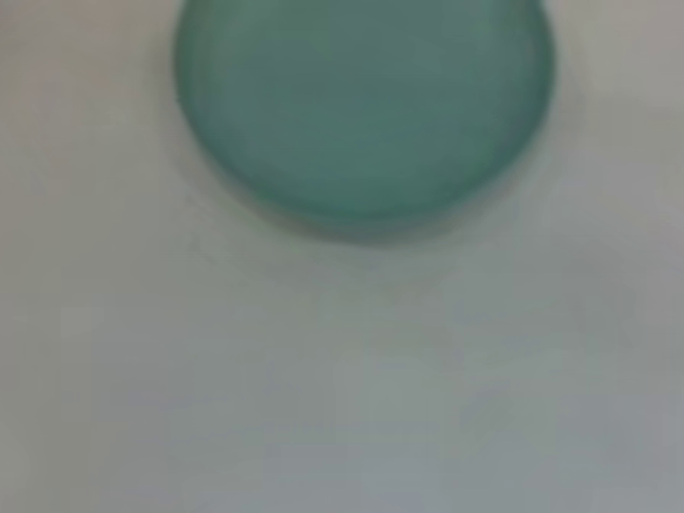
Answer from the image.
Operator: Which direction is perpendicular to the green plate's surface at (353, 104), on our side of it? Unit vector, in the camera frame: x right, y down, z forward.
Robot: x=-0.02, y=-0.45, z=-0.89
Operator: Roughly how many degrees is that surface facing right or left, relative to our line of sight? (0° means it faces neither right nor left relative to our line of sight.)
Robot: left by 1°
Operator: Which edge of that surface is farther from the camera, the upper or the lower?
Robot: the upper edge
